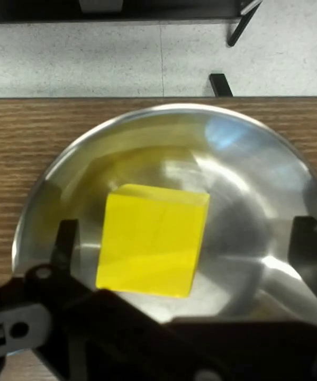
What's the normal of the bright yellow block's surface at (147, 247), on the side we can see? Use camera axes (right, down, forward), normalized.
(0.11, 0.20, -0.97)
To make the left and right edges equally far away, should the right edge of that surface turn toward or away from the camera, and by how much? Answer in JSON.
{"turn": "toward", "degrees": 5}
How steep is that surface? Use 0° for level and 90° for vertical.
1°
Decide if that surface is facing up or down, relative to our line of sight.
down
